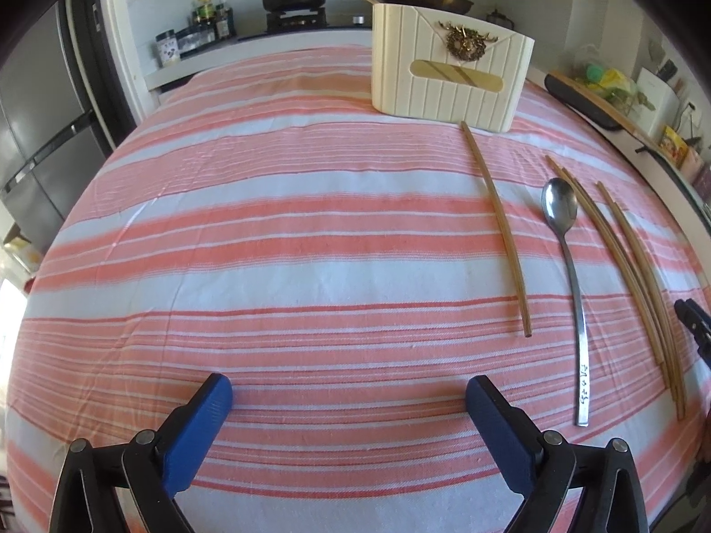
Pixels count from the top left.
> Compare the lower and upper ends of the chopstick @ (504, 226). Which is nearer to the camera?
The lower end
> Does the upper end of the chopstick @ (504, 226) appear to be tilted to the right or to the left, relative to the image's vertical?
To the left
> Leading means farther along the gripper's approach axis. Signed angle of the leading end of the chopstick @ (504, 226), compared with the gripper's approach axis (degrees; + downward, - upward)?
-46
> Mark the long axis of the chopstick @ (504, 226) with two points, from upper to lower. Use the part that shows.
(462, 121) and (528, 337)
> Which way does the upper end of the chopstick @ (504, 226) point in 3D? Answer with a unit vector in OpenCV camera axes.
x=0.11, y=-0.81, z=0.58
